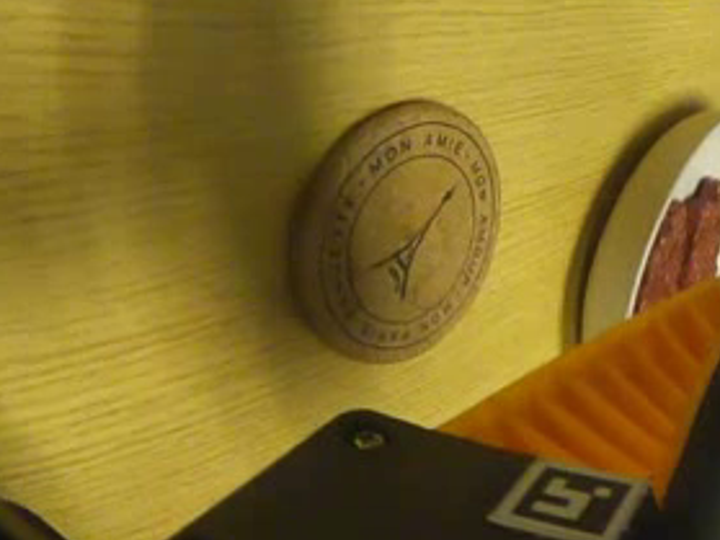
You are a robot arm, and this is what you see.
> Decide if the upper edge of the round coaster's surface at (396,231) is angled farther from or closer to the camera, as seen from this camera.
closer
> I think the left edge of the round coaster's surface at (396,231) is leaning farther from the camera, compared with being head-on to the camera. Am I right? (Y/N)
N
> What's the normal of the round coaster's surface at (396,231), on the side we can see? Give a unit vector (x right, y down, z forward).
x=0.70, y=0.29, z=-0.65
